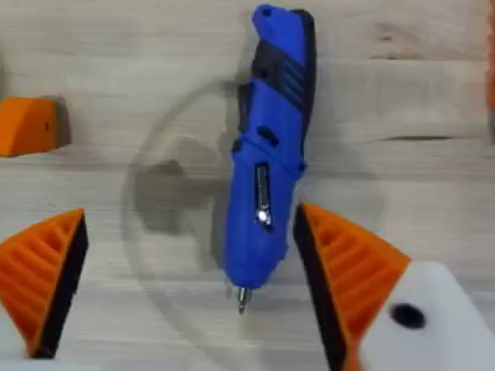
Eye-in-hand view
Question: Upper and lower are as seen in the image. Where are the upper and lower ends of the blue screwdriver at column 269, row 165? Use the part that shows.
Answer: column 296, row 6 and column 242, row 313

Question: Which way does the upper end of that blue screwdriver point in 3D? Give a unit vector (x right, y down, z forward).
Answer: (0.17, -0.98, -0.05)

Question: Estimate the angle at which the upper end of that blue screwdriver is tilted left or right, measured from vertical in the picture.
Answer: 10° right.

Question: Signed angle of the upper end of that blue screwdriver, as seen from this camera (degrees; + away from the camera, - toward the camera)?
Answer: 0

